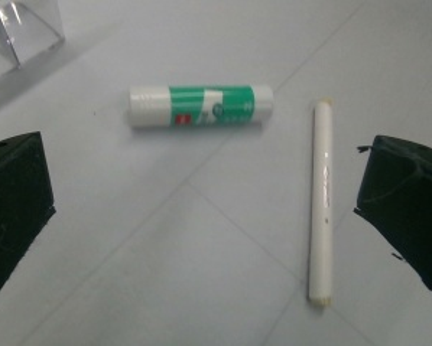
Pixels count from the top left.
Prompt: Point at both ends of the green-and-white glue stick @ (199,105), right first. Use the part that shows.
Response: (272,104) and (128,107)

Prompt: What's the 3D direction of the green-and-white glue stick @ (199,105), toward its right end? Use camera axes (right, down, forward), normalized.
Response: x=0.95, y=-0.06, z=0.30

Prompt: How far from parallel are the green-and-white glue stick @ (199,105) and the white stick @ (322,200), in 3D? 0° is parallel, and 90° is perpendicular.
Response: 70°.

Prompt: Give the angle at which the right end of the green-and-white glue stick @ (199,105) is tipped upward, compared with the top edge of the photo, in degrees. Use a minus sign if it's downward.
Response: 1

